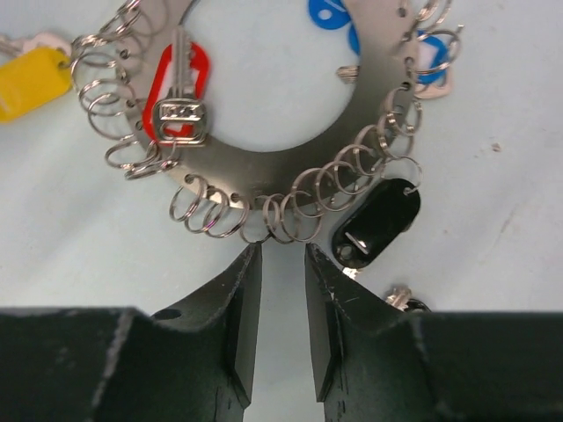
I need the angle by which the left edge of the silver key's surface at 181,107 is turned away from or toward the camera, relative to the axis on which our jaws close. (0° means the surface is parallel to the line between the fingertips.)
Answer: toward the camera by 3 degrees
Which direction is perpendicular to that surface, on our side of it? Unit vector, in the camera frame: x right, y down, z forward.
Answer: (0.03, -0.06, -1.00)
